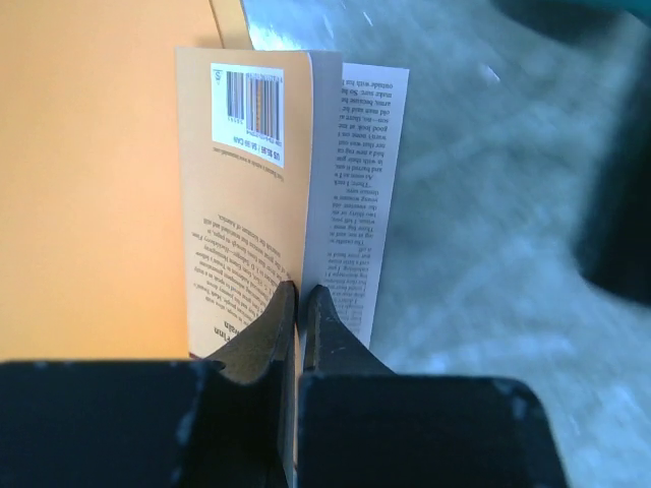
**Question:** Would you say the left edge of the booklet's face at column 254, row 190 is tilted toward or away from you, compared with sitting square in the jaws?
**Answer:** away

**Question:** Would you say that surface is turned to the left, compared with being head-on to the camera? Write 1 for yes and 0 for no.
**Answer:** 1

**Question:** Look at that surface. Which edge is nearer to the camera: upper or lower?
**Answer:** upper

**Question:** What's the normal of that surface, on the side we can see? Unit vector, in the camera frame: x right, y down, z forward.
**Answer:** (-0.71, 0.19, -0.67)

